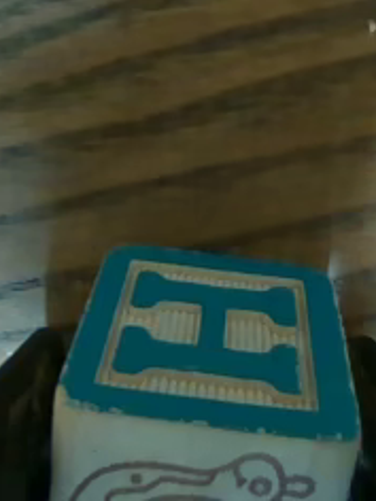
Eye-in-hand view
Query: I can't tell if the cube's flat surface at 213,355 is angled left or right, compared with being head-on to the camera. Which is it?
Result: Right.
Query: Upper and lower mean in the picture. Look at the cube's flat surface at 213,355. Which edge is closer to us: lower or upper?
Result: Lower.
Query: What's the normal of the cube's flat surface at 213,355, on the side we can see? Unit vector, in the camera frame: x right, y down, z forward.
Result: [0.09, -0.81, -0.58]
